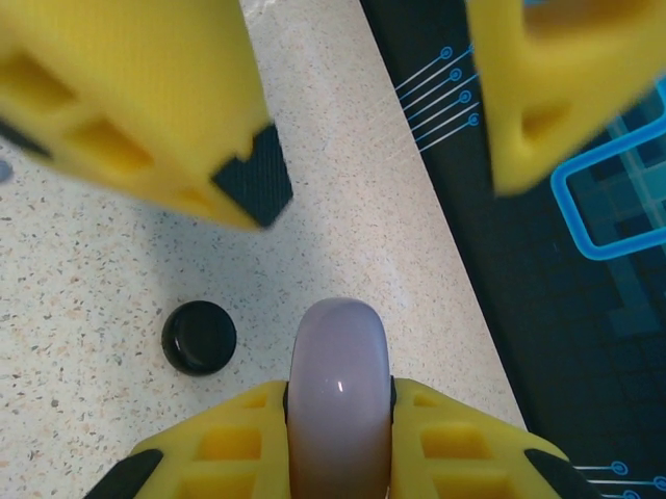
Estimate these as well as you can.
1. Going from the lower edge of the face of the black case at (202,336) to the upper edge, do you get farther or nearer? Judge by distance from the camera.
farther
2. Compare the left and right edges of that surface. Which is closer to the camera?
the left edge
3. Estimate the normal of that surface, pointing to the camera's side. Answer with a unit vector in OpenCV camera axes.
[0.66, -0.35, -0.66]
